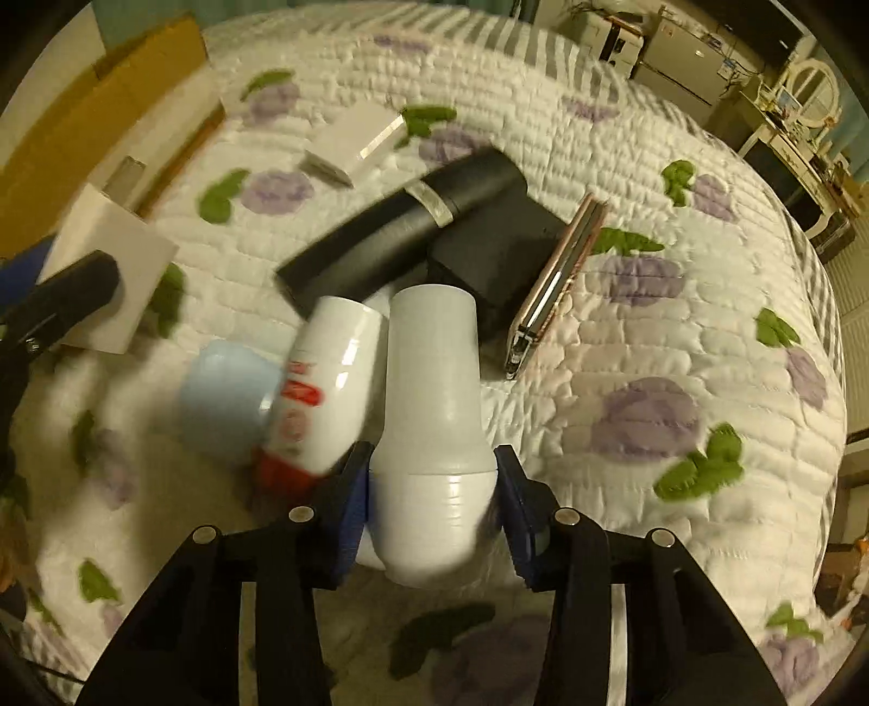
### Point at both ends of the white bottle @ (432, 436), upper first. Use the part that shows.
(434, 284) and (430, 586)

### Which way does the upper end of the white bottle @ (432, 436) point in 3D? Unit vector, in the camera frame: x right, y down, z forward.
[0.01, -0.89, 0.45]

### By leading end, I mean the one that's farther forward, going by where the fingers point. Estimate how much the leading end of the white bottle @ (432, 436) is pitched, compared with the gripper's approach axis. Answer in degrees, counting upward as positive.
51

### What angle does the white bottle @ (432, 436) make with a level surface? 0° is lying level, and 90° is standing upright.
10 degrees.

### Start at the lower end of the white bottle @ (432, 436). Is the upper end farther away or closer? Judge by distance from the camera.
Farther away.

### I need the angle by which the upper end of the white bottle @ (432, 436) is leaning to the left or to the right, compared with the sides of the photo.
Right by 1 degree.

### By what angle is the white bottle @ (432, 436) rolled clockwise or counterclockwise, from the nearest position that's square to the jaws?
CW by 1 degree.

